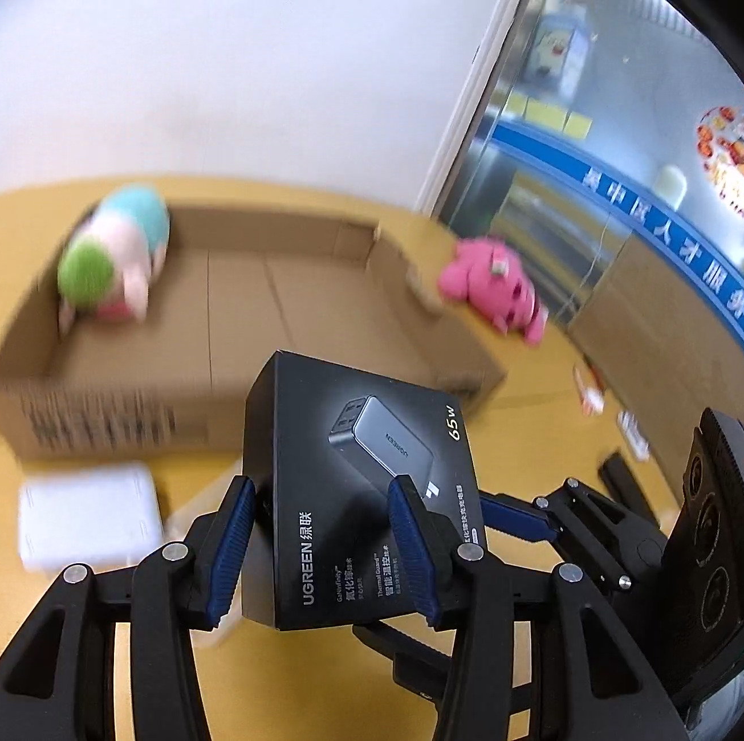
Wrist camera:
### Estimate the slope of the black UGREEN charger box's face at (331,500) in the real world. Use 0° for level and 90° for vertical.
12°

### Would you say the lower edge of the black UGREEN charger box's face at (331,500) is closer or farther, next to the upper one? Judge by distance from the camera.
closer

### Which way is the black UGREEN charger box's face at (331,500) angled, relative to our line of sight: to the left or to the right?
right

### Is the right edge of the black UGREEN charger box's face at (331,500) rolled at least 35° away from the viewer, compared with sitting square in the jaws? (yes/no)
no

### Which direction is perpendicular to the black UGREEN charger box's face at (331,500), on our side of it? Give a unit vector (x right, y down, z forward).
(0.50, -0.52, -0.69)

